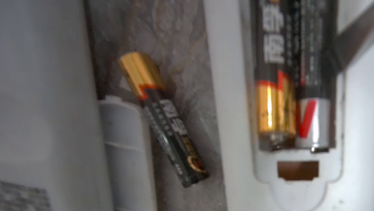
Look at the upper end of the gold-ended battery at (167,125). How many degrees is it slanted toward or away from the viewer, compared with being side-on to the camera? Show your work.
Ends: upper (130,52); lower (196,183)
Axis, lower to upper (right, down, forward): x=-0.36, y=-0.89, z=0.26
Result: 14° away.
